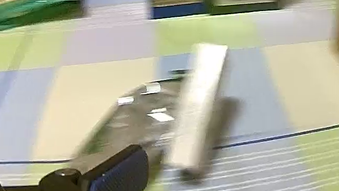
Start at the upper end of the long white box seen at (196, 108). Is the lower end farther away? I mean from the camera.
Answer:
Nope
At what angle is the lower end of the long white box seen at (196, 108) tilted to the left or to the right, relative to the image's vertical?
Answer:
10 deg to the left
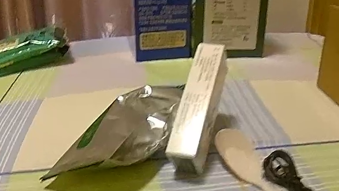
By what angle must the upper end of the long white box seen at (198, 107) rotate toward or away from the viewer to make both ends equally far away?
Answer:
Turn it 31 deg toward the viewer
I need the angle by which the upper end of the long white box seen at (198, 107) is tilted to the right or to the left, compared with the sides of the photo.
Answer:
15 deg to the right
